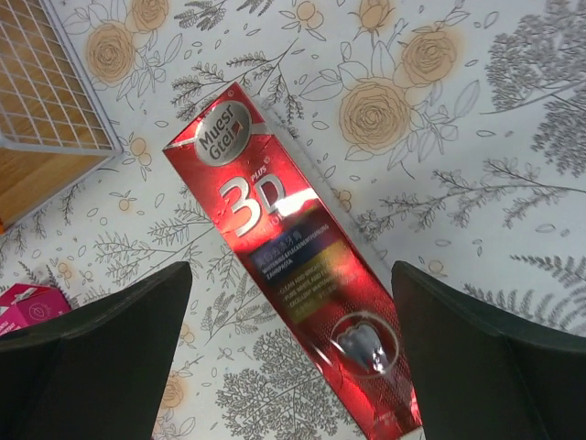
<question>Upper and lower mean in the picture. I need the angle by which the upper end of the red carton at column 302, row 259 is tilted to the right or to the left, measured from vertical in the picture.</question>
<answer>Left by 33 degrees</answer>
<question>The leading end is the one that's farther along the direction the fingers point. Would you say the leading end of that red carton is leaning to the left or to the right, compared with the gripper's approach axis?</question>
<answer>Left</answer>
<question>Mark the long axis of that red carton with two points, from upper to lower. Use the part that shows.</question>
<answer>column 202, row 103 and column 412, row 430</answer>
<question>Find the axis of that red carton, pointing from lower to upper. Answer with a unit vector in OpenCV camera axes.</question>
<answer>[-0.54, -0.84, 0.06]</answer>
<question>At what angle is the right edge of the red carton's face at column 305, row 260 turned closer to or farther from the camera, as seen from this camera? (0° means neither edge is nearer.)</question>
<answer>Closer by 13 degrees</answer>
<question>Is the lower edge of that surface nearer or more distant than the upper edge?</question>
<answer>More distant</answer>
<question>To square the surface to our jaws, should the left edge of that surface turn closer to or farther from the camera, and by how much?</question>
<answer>Turn it closer to the camera by 14 degrees</answer>
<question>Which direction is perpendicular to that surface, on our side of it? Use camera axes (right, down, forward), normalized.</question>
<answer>[-0.25, 0.10, -0.96]</answer>
